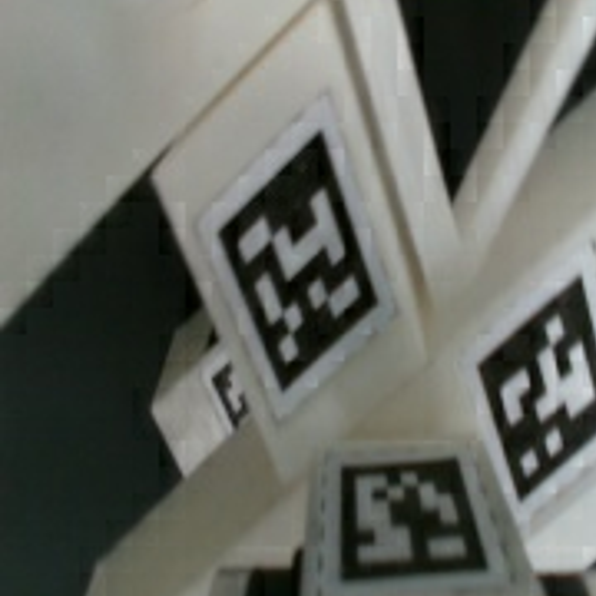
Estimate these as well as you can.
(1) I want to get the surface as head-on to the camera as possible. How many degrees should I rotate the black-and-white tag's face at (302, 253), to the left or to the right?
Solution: turn it 4 degrees right
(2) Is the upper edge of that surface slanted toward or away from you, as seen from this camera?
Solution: toward
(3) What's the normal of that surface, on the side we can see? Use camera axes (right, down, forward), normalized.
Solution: [-0.07, 0.38, -0.92]
